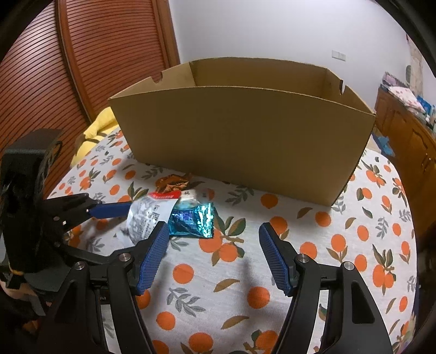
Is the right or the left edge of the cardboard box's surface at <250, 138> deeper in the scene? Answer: Left.
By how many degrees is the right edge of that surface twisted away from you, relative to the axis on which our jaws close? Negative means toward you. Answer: -23
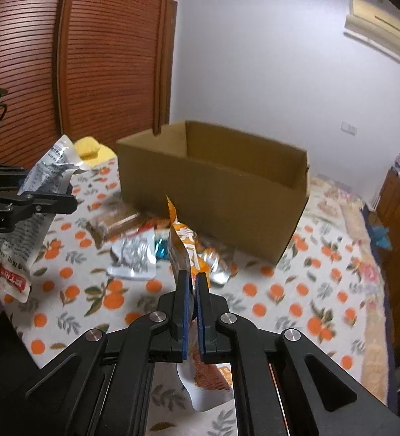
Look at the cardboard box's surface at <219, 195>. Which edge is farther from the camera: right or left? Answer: Left.
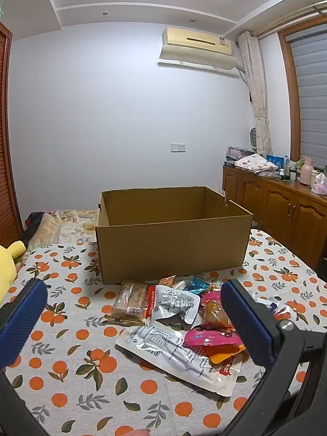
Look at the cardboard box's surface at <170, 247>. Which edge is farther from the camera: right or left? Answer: Right.
